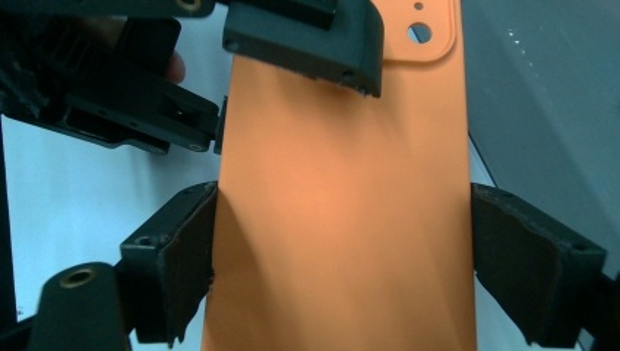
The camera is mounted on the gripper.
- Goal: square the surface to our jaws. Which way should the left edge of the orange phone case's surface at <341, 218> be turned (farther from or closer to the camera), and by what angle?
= Turn it closer to the camera by 1°.
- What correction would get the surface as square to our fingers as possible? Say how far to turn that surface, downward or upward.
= Turn it down by 28°.
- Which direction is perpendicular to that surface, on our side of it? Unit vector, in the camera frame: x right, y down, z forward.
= x=-0.01, y=-0.17, z=-0.99
